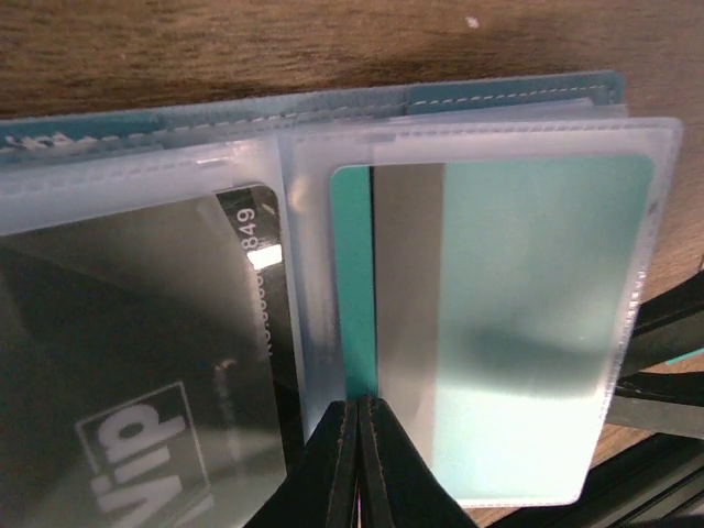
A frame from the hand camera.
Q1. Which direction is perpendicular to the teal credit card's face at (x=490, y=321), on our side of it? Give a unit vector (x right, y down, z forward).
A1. x=0.03, y=0.43, z=-0.90

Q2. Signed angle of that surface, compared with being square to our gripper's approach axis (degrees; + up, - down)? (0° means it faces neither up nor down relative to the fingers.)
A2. -1

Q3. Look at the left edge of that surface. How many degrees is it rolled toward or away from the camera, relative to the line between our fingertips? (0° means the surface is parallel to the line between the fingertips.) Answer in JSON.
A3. {"direction": "toward", "degrees": 2}

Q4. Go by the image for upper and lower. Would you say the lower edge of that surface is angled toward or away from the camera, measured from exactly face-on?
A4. Away.

